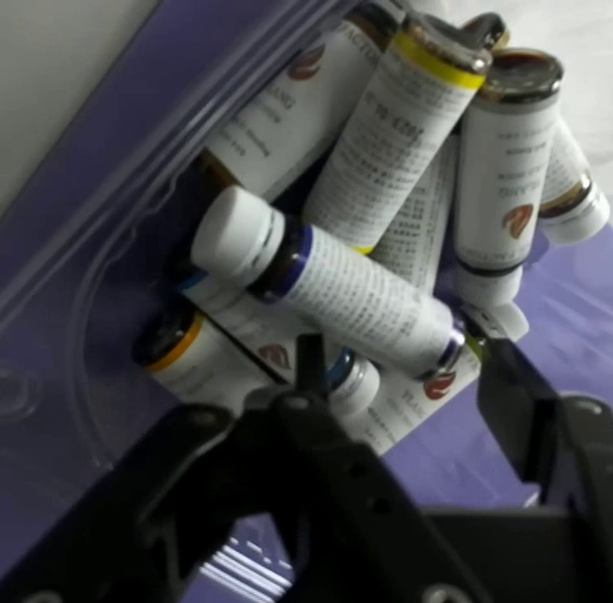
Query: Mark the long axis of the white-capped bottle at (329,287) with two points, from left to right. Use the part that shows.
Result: (205,215) and (455,360)
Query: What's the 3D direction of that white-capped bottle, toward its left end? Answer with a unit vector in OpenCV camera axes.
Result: [-0.79, -0.44, -0.43]
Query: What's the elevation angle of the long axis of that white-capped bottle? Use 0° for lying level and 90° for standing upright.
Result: 0 degrees.
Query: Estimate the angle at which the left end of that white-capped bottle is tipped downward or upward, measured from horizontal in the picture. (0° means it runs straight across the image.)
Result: 30 degrees up.
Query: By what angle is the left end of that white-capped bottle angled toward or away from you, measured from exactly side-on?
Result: 28 degrees toward.
